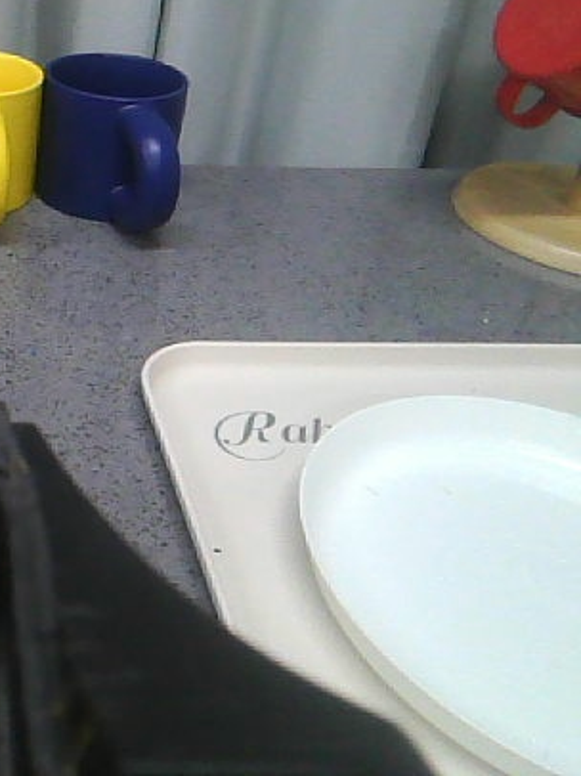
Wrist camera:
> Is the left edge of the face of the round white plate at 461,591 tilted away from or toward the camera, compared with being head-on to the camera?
Toward
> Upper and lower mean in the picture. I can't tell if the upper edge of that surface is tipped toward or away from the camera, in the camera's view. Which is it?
Away
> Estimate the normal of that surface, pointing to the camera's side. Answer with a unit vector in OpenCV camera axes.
x=0.22, y=-0.80, z=-0.56
